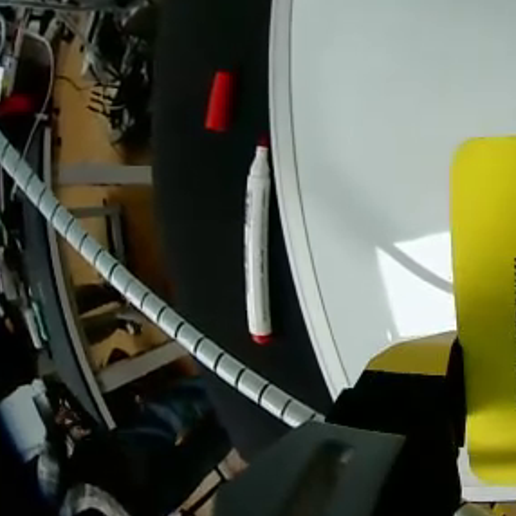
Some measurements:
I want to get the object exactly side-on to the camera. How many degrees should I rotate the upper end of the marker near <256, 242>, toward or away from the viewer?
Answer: turn it away from the viewer by 15°
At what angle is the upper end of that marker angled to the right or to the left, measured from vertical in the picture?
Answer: right by 1°
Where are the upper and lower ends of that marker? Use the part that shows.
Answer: <263, 141> and <261, 343>
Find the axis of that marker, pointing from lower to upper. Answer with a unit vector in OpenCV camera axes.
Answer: (0.03, -0.96, -0.28)
